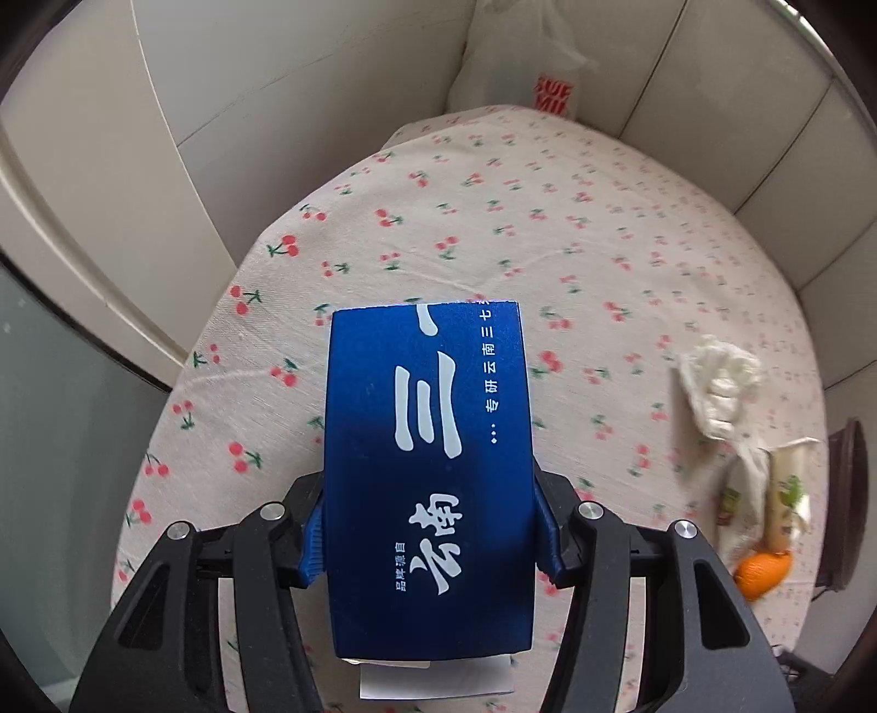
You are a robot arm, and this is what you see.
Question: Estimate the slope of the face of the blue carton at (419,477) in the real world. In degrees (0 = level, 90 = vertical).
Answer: 7°

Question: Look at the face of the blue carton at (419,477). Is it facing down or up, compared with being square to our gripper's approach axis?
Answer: up

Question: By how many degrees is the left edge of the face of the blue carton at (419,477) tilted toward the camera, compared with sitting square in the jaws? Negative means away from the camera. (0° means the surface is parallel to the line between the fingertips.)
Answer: 1

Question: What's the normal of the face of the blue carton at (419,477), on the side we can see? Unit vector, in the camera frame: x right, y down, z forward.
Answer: [0.05, -0.30, -0.95]

